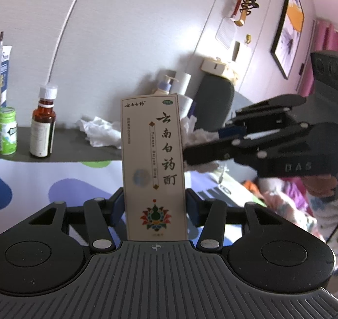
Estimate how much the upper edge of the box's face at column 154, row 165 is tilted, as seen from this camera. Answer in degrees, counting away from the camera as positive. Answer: 4
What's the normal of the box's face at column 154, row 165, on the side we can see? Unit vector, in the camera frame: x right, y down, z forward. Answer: (0.00, -0.10, -1.00)
